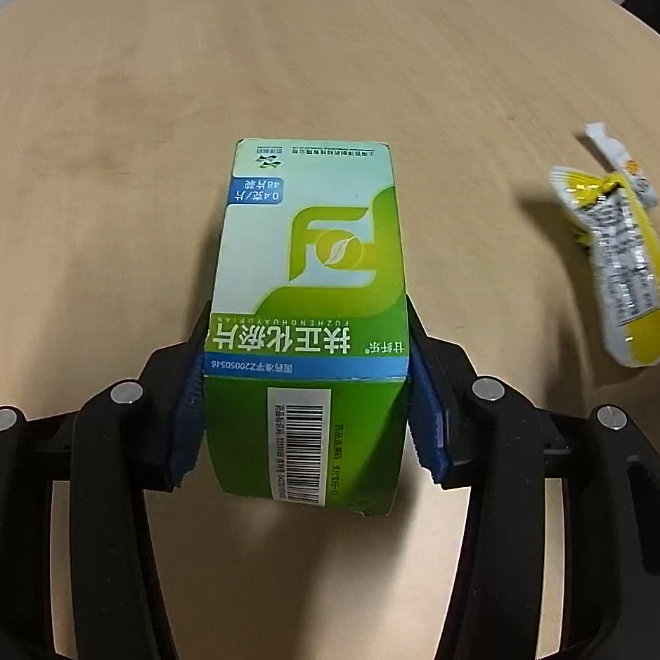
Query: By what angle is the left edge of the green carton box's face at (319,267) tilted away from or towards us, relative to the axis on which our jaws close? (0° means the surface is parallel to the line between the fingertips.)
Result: 1° away
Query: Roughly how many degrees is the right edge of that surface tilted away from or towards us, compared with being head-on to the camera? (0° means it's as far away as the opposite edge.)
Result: 2° away
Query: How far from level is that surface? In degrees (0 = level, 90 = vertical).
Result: 2°
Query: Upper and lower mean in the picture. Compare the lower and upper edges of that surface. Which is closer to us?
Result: Lower
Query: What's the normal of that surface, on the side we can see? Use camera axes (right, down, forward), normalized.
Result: (0.05, -0.33, -0.94)
